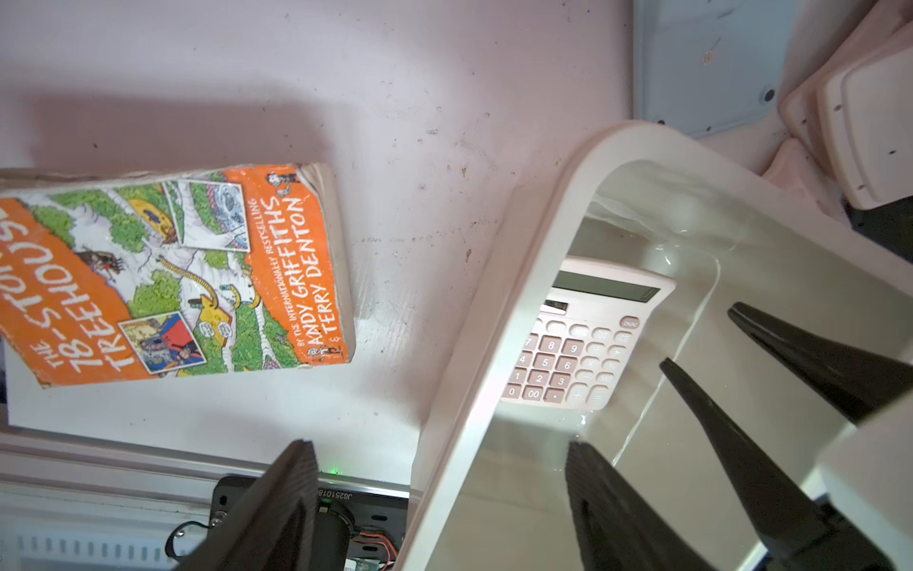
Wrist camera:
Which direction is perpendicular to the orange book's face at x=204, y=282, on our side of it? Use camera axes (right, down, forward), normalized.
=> (0.15, 0.44, -0.89)
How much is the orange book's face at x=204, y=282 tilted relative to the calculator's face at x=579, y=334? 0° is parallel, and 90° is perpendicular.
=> 6 deg
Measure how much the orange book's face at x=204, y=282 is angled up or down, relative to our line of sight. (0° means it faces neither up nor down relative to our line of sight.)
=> Down by 29 deg
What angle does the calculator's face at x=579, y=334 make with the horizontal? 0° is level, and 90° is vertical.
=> 9 deg
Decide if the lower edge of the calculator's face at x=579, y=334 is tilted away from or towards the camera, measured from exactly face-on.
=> Away from the camera
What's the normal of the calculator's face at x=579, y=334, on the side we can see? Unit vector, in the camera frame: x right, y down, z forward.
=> (0.04, 0.45, -0.89)
